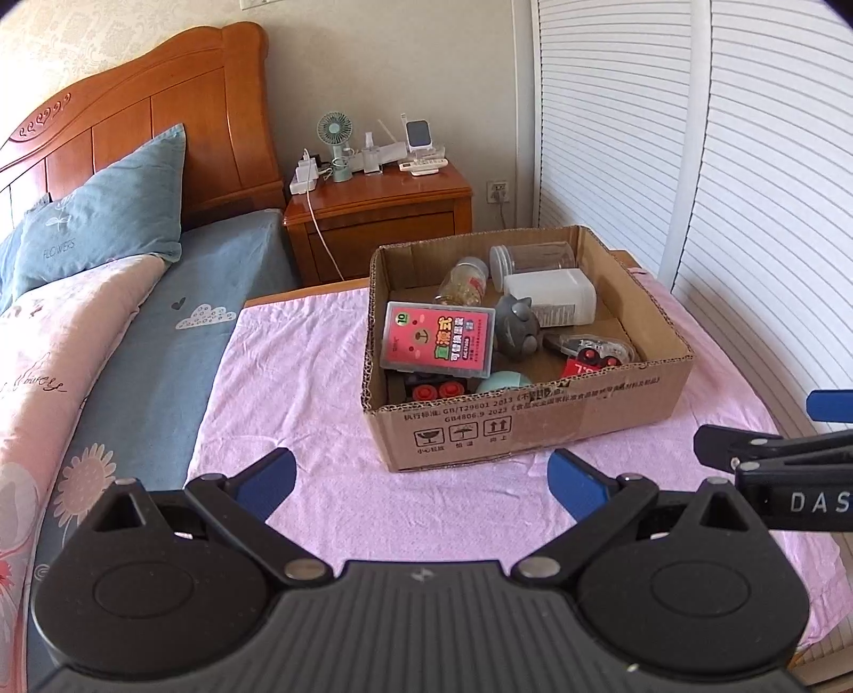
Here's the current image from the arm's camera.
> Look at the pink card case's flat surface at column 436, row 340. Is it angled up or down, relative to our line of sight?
Up
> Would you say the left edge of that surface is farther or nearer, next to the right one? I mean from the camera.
Farther
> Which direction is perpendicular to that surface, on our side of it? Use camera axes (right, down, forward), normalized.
[-0.17, -0.19, -0.97]
